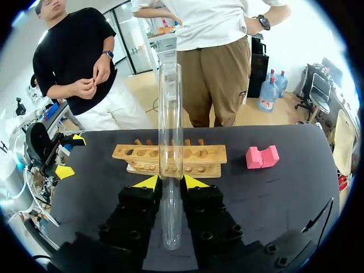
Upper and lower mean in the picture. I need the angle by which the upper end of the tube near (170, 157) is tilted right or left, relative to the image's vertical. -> Left by 1 deg
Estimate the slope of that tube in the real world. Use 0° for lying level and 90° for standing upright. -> 35 deg
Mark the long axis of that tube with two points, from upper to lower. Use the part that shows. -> (170, 62) and (172, 249)
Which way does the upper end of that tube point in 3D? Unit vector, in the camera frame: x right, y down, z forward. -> [-0.01, -1.00, 0.04]
